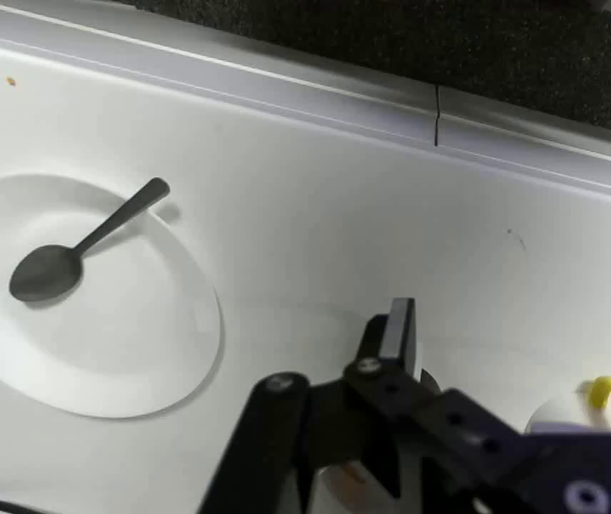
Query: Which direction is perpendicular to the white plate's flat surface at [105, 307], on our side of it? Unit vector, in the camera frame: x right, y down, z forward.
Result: x=-0.23, y=0.40, z=-0.89
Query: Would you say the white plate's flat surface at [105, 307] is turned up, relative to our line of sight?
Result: no
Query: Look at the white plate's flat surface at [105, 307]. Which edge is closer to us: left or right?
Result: the right edge
